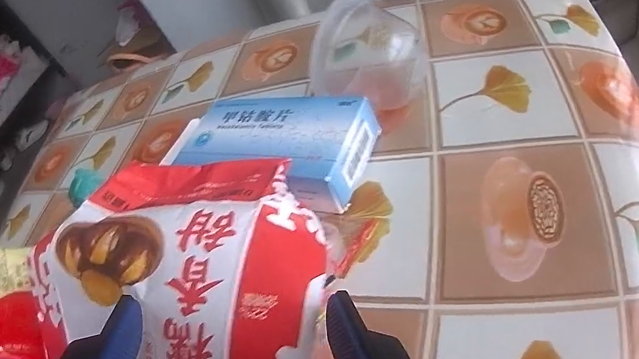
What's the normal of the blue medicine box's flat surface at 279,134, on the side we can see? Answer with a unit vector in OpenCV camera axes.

x=-0.31, y=-0.62, z=-0.72

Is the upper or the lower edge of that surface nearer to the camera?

Lower.

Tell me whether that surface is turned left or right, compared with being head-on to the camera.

Left.

